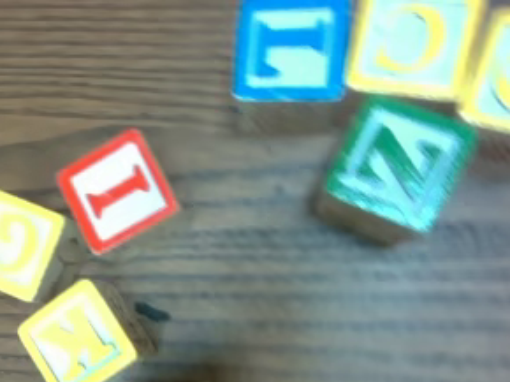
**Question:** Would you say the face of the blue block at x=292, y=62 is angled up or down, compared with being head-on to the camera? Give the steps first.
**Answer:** Normal (right, down, forward): x=-0.03, y=-0.27, z=-0.96
Result: Up

